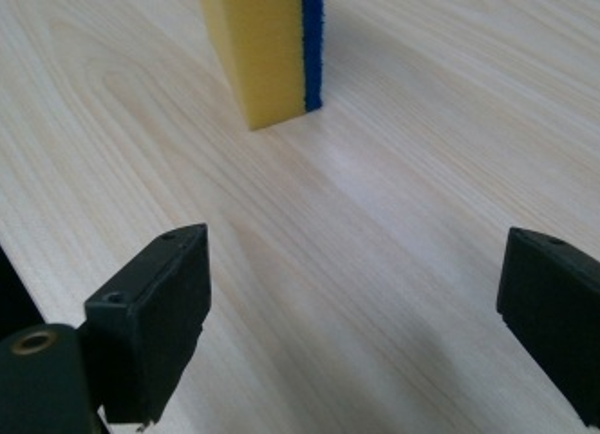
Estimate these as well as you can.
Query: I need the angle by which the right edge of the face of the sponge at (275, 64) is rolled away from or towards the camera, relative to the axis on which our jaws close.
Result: 21 deg away.
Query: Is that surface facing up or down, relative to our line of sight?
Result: Down.
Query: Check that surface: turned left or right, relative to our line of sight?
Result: Right.
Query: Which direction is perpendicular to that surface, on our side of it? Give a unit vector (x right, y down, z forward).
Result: [0.34, 0.81, -0.48]
